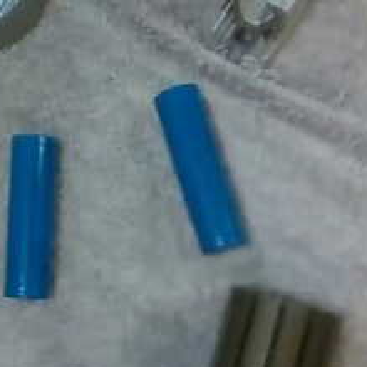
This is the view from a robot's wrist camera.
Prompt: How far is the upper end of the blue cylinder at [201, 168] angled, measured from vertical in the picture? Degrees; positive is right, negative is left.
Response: -16

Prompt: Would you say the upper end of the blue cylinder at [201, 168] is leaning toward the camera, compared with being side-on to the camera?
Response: no

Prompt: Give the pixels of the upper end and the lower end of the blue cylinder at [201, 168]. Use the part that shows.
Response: [177, 86] and [225, 250]

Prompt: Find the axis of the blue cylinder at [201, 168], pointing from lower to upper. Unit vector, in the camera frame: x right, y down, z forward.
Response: [-0.27, -0.95, 0.19]

